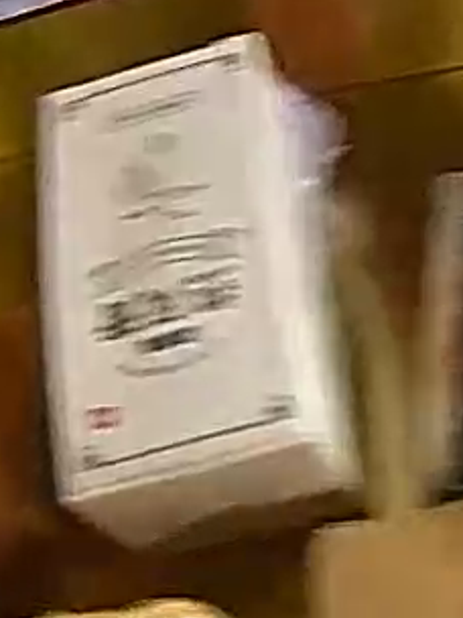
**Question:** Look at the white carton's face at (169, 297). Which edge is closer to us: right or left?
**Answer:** The right edge

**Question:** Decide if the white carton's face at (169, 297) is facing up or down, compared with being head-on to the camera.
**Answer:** Up

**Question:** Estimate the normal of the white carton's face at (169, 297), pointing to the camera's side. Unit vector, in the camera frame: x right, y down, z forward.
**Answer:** (-0.30, -0.44, -0.85)

